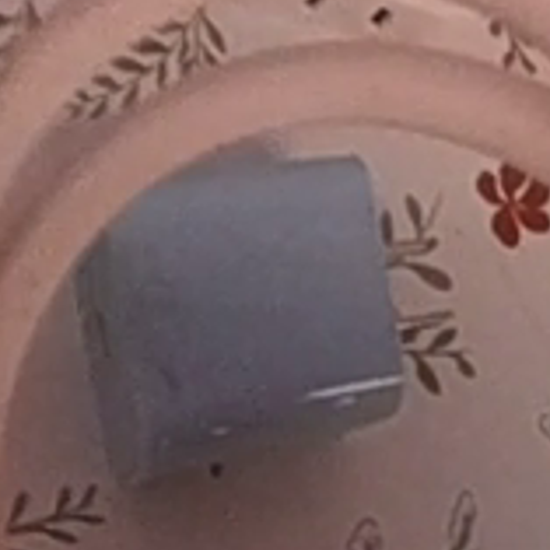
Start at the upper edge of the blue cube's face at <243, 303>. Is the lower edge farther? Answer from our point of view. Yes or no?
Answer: no
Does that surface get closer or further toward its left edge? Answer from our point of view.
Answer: closer
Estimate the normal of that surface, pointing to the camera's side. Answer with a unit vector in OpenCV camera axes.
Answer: [0.31, -0.27, -0.91]
